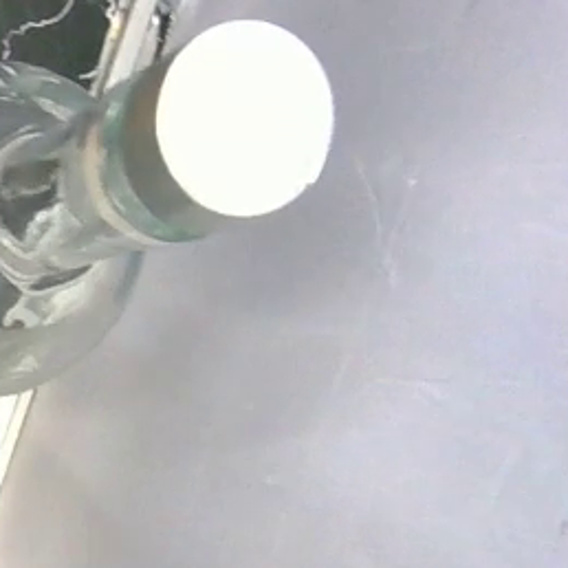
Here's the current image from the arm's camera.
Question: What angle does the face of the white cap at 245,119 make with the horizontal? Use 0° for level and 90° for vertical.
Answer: 4 degrees

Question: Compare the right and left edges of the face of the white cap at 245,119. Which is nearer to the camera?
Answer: left

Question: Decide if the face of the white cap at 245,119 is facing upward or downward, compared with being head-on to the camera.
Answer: up

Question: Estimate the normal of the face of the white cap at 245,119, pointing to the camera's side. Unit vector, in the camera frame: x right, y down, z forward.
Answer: (0.58, -0.10, -0.80)

